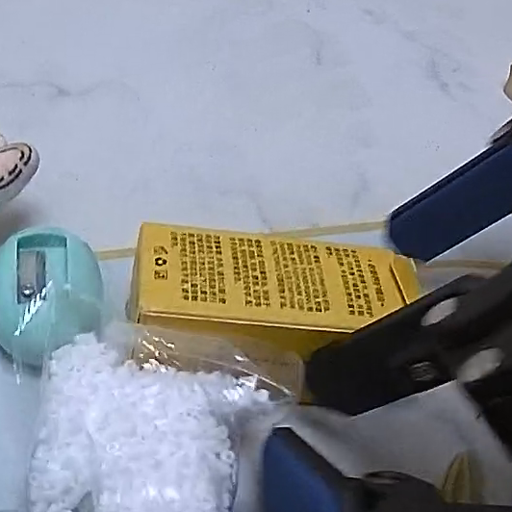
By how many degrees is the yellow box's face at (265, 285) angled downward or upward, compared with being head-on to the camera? Up by 45 degrees
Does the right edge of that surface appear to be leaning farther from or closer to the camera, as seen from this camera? Farther
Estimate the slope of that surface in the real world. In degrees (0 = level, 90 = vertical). 2 degrees
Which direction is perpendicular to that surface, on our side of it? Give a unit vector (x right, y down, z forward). (0.21, -0.71, -0.67)
